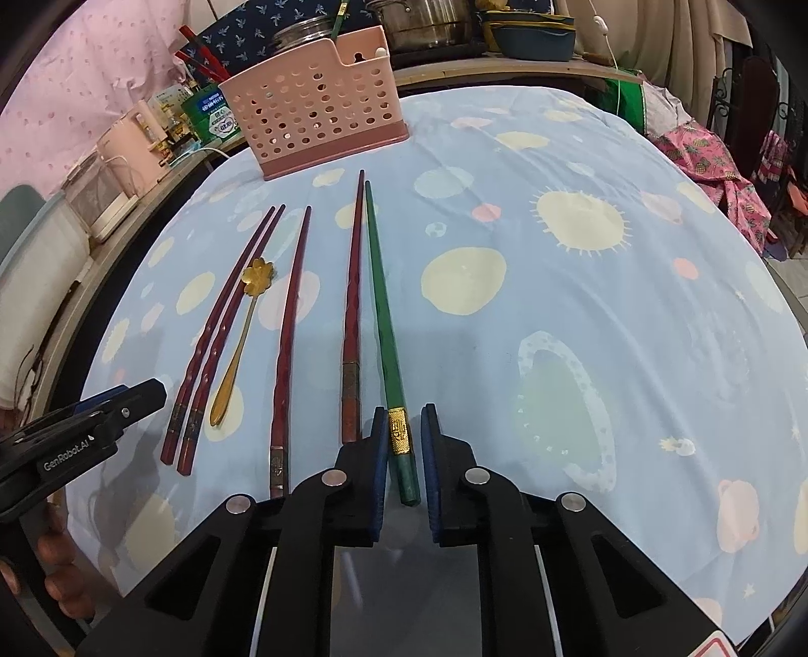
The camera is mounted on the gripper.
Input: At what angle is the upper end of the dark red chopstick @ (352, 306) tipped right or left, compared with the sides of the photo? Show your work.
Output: Ends: upper (362, 170); lower (350, 444)
Result: right by 2 degrees
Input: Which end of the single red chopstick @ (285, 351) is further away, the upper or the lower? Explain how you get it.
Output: Ends: upper (309, 206); lower (279, 498)
Axis, lower to upper (right, down, forward): [-0.12, -0.79, 0.60]
Result: the upper end
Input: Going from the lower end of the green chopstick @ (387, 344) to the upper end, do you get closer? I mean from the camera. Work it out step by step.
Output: Ends: upper (366, 181); lower (412, 506)
Axis, lower to upper (right, down, forward): [-0.14, -0.79, 0.60]
Result: no
